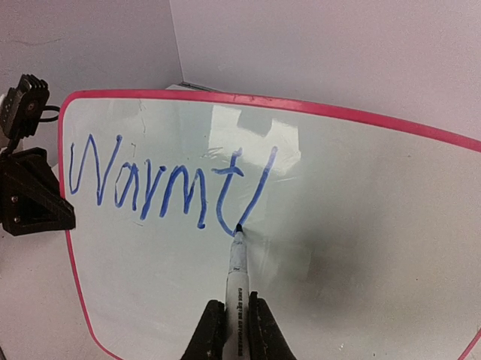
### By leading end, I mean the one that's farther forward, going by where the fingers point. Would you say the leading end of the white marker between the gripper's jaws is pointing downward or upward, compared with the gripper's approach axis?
downward

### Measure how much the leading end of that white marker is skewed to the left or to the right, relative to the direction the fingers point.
2 deg to the right

